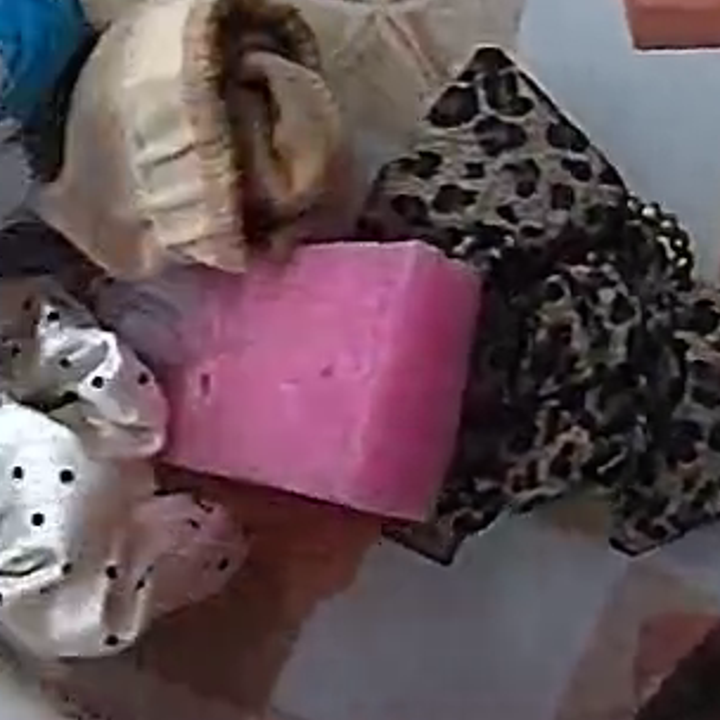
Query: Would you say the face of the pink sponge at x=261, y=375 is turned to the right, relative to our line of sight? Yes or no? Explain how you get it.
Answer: Normal (right, down, forward): x=-0.71, y=-0.27, z=-0.66
Result: no
